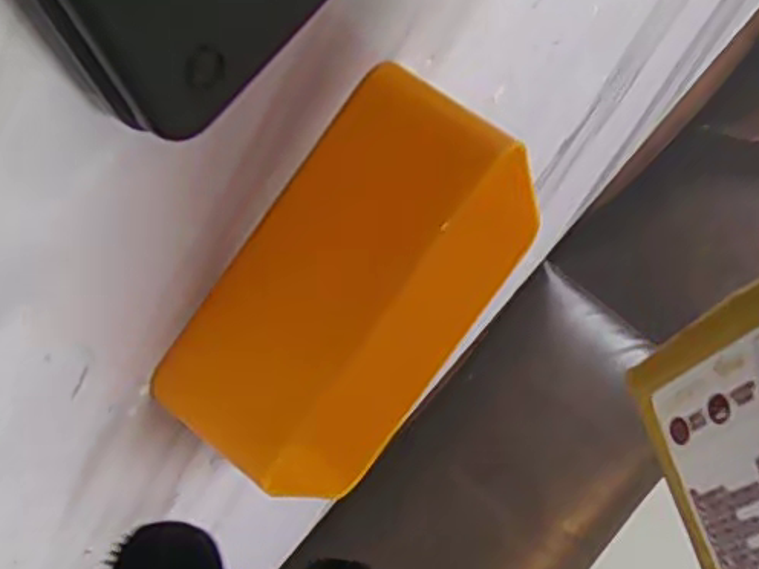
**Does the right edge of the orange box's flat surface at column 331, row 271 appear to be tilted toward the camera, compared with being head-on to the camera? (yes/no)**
Yes

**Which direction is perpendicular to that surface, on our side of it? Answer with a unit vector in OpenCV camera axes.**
[-0.26, -0.28, -0.92]

